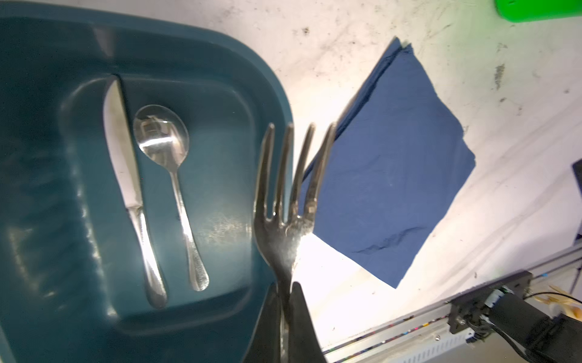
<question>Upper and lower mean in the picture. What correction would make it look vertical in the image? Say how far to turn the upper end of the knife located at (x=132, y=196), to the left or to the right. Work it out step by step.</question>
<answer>Ends: upper (x=102, y=75); lower (x=161, y=308)
Result: turn it 14 deg to the right</answer>
